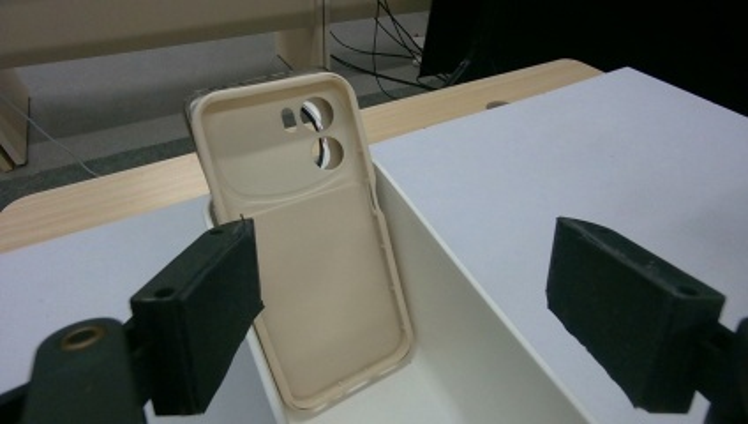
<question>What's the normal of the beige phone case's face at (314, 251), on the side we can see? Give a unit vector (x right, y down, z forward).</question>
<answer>x=0.40, y=0.09, z=-0.91</answer>
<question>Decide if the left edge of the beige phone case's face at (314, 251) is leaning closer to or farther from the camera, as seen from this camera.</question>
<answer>closer</answer>
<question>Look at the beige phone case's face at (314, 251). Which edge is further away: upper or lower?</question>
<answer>lower</answer>
